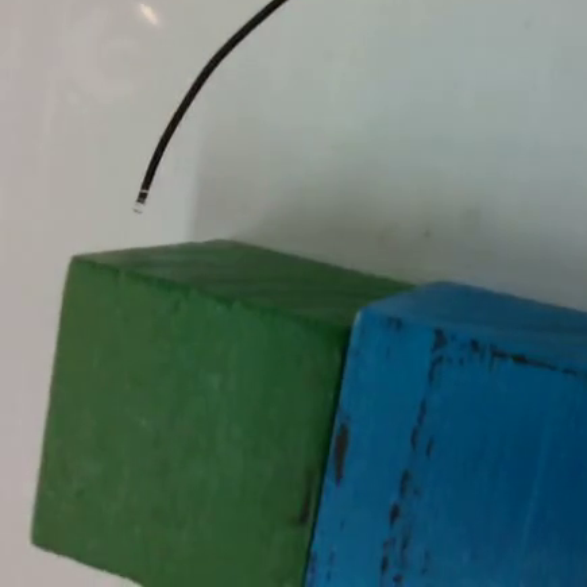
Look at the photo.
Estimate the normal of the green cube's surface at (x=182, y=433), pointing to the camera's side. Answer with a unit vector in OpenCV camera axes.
[-0.42, 0.08, -0.90]
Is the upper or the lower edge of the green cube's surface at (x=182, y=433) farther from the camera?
Lower.
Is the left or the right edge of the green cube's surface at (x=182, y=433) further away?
Left.
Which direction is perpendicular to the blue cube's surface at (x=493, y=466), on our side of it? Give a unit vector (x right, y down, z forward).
[-0.42, 0.08, -0.90]
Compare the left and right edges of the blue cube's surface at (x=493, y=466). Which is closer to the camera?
Right.
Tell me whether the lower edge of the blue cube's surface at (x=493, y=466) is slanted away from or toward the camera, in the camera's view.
Away.
